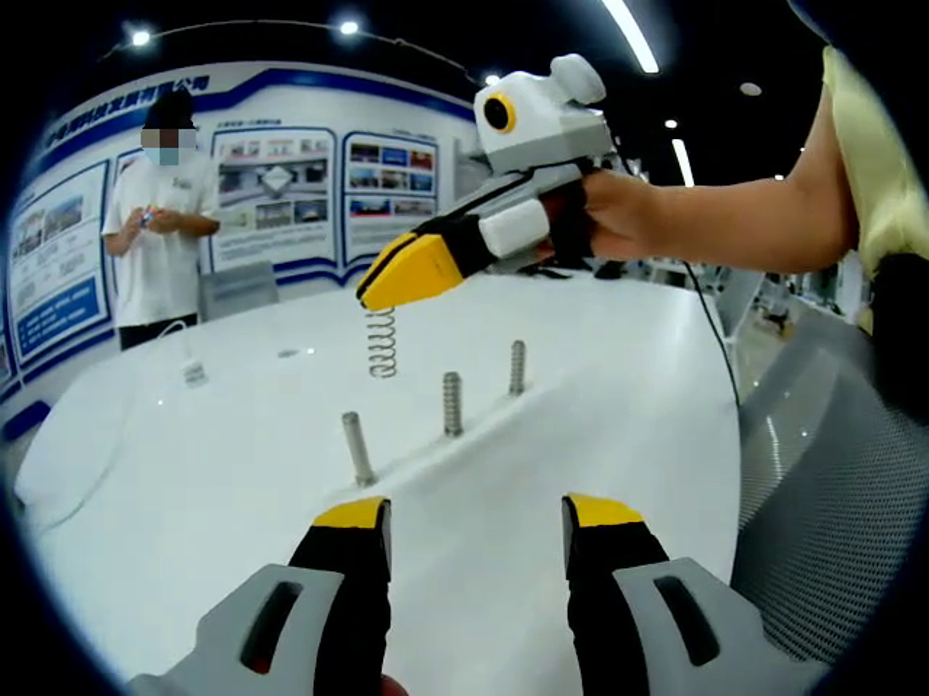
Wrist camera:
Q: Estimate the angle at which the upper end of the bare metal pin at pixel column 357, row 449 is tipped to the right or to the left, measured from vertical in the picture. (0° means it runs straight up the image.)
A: 14° left
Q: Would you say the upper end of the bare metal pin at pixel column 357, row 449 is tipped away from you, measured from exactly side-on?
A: nope
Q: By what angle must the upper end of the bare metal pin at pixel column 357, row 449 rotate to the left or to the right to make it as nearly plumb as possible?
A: 0°
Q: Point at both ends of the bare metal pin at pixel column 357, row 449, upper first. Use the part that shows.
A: column 349, row 412 and column 367, row 486
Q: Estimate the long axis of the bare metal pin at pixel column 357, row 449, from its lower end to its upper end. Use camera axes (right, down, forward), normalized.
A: [-0.01, -0.94, -0.34]
